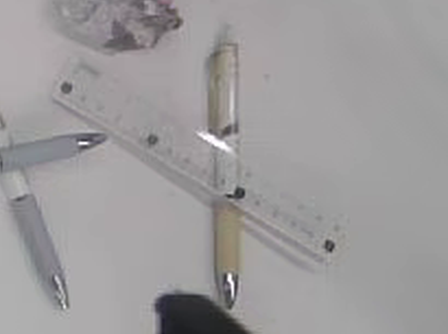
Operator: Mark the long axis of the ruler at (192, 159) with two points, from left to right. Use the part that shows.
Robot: (59, 75) and (337, 251)
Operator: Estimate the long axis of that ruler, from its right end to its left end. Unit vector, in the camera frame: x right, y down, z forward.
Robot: (-0.79, -0.52, -0.31)
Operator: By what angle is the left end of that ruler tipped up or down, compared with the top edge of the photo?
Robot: 32 degrees up
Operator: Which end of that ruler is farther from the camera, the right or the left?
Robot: the right end
